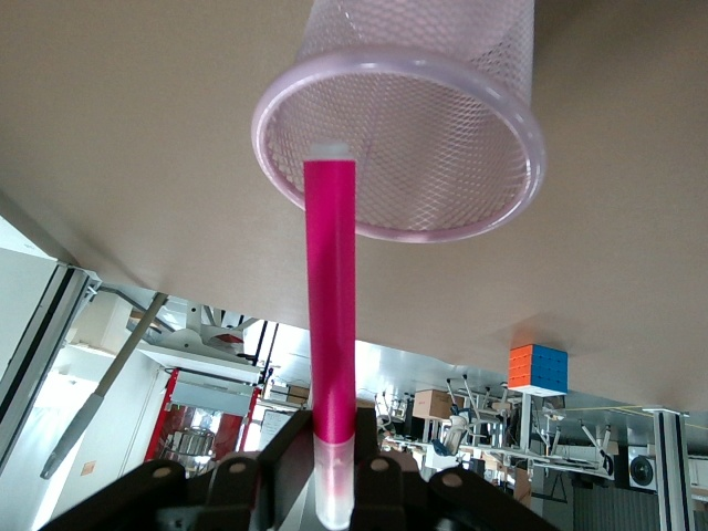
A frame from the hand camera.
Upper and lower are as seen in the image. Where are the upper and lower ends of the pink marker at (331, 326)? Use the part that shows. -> (330, 144) and (333, 529)
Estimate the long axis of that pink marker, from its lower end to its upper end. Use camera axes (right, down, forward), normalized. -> x=0.01, y=-0.96, z=-0.28
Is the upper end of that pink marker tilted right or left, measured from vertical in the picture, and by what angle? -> 0 deg
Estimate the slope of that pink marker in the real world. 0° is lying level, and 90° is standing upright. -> 51 deg
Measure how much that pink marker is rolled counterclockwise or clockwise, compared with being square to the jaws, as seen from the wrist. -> clockwise by 2 deg
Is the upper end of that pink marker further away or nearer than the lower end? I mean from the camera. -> nearer
